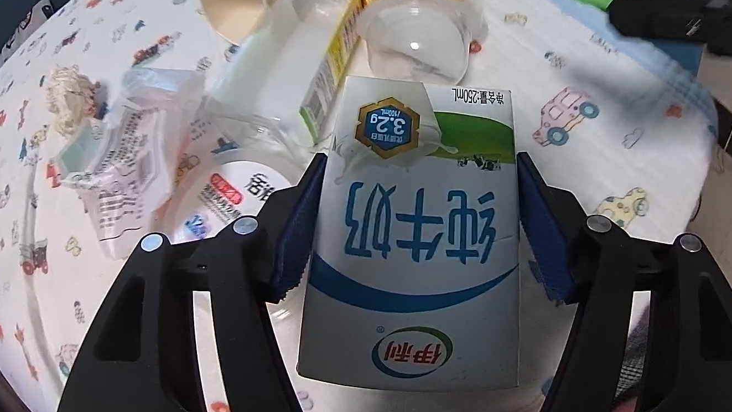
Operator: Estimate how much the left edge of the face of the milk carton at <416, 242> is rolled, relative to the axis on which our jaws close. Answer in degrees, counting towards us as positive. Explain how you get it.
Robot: Normal (right, down, forward): (-0.08, -0.29, -0.95)
Line between the fingertips: (0.99, 0.03, -0.14)
Result: 2
